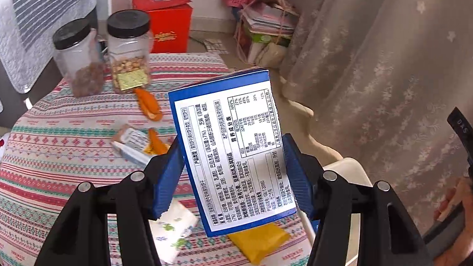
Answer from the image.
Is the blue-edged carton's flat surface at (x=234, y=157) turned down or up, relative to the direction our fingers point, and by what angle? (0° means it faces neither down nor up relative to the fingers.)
23 deg up
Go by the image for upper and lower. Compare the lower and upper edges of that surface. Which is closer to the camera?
the upper edge
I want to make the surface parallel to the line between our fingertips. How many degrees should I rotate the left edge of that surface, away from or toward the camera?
turn it 7 deg away from the camera
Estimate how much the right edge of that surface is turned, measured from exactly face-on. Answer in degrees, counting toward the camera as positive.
-8
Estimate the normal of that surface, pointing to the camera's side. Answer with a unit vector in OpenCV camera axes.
[0.14, 0.09, -0.99]
